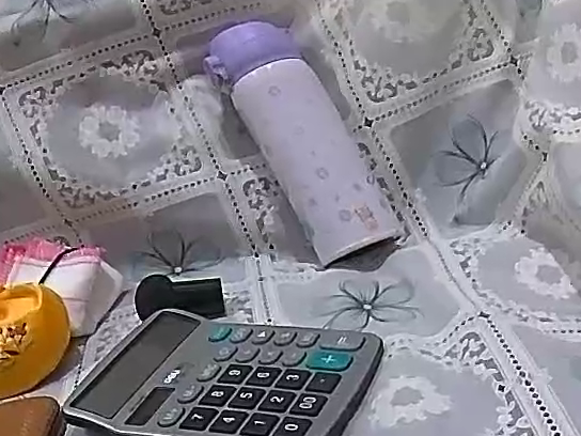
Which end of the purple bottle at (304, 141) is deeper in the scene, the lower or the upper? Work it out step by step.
Ends: upper (235, 24); lower (367, 262)
Axis, lower to upper (right, down, forward): [-0.41, -0.89, 0.18]
Result: Upper.
